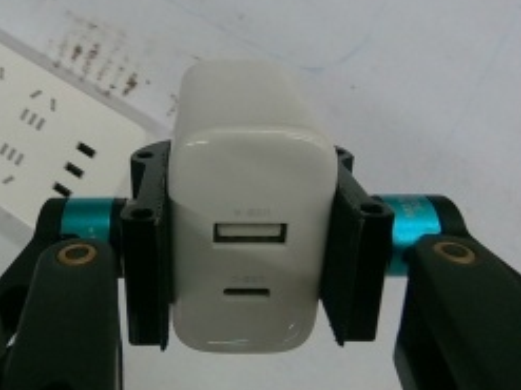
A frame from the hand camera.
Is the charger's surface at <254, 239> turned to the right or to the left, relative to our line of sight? Right
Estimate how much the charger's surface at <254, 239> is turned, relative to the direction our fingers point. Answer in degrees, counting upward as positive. -3
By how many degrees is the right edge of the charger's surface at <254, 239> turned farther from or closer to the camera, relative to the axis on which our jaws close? 0°
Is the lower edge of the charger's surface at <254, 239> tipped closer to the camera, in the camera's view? No
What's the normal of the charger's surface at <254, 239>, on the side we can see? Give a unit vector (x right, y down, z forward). x=0.15, y=0.44, z=-0.88
